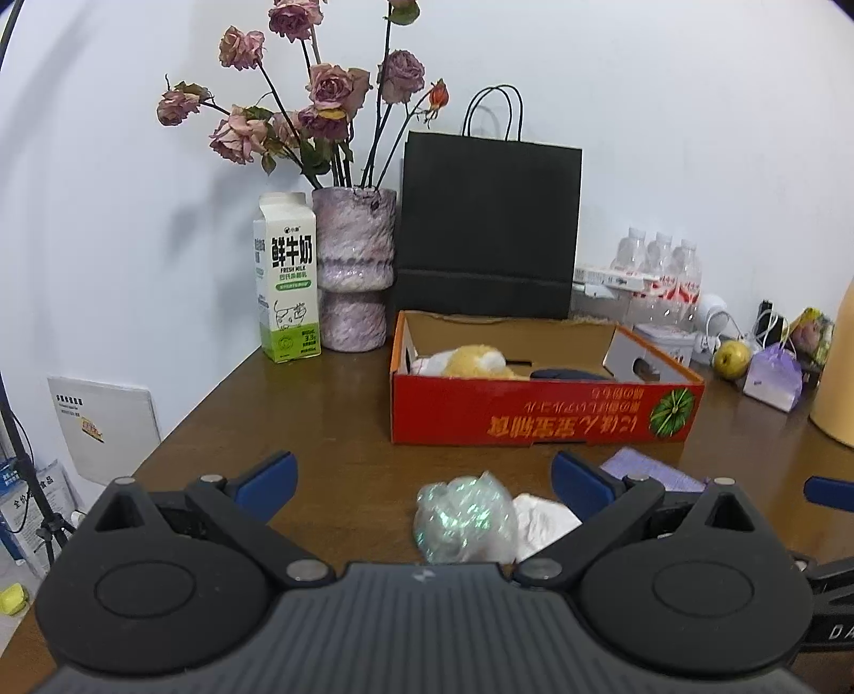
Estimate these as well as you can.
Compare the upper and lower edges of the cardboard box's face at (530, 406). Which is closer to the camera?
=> the upper edge
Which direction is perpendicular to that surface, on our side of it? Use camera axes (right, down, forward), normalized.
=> x=0.02, y=0.37, z=-0.93
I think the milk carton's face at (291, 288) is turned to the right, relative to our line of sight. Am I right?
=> yes
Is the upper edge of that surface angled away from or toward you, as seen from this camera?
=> toward
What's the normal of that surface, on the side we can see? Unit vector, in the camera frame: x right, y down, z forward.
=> x=0.61, y=0.27, z=-0.74
